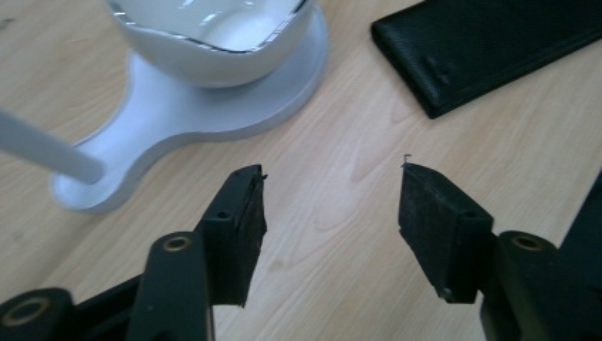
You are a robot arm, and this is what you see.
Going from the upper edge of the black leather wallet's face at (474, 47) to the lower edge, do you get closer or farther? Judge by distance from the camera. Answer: Closer
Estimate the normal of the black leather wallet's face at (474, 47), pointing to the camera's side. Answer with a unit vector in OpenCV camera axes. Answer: (-0.07, -0.32, -0.94)
